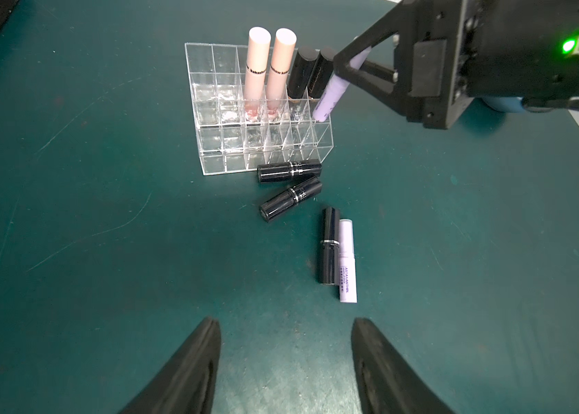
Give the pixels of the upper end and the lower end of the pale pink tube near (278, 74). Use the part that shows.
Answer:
(288, 29) and (270, 113)
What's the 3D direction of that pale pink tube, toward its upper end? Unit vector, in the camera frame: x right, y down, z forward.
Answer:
[0.24, -0.38, -0.90]
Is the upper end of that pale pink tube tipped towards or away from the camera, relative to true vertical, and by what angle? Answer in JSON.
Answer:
{"direction": "away", "degrees": 3}
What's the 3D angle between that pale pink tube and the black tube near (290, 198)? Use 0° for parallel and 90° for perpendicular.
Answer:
84 deg
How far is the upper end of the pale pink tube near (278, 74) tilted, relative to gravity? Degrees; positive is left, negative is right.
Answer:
0
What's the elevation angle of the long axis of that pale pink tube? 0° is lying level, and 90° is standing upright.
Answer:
87 deg
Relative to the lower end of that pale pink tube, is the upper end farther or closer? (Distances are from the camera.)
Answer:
closer
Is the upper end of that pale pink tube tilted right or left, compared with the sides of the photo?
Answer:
right
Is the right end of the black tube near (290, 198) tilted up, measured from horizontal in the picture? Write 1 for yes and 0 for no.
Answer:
1
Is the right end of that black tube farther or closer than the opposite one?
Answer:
farther
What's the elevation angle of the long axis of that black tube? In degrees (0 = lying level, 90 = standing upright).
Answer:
4 deg
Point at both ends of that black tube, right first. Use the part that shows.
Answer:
(320, 181) and (261, 215)
